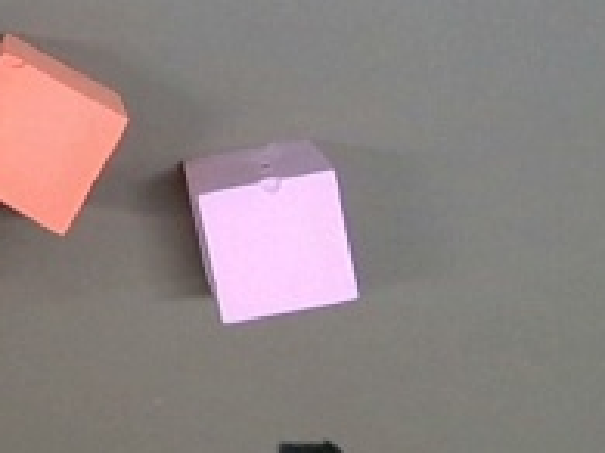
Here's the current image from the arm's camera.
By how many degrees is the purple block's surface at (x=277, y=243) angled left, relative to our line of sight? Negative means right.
-9
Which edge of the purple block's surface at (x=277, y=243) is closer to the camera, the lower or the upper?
Upper.
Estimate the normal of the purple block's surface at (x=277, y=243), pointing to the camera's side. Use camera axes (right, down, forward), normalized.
(0.16, 0.33, -0.93)
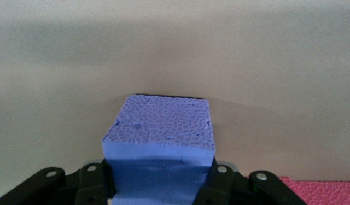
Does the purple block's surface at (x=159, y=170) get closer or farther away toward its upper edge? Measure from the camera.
Closer.
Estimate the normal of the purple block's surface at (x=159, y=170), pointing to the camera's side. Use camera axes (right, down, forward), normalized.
(-0.05, 0.44, -0.90)
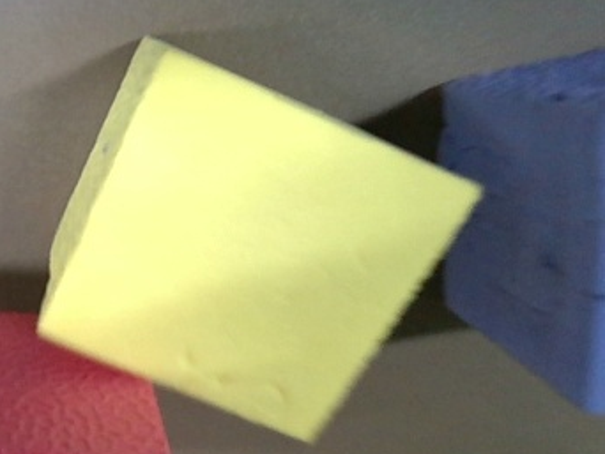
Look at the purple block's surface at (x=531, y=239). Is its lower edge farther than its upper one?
Yes.
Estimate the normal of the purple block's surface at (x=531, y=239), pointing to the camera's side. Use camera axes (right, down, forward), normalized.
(-0.95, 0.19, -0.26)
